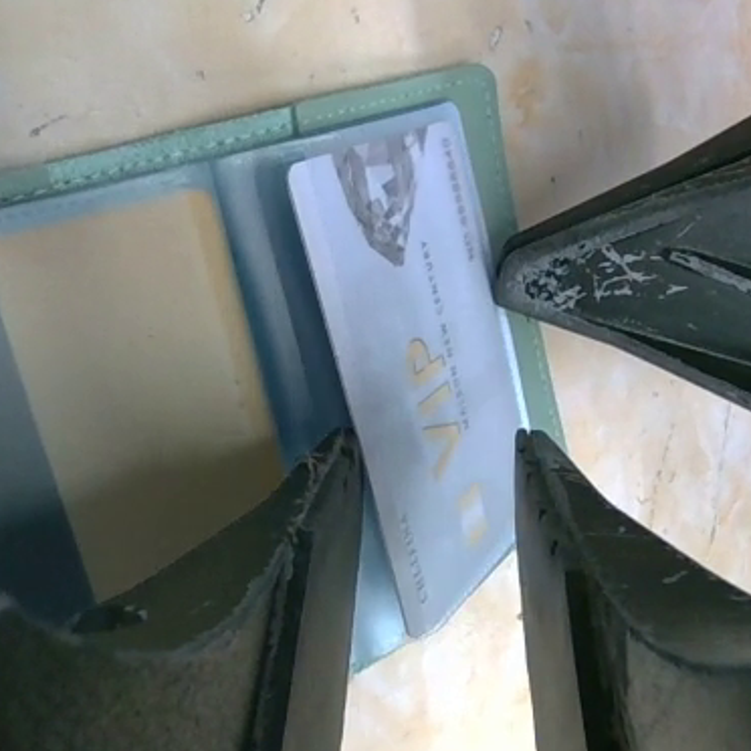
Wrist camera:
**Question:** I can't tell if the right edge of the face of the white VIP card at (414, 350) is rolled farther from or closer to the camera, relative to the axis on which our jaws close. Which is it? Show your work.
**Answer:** Normal (right, down, forward): x=0.69, y=0.06, z=-0.72
Line between the fingertips: x=1.00, y=0.00, z=-0.07
Result: Farther from the camera

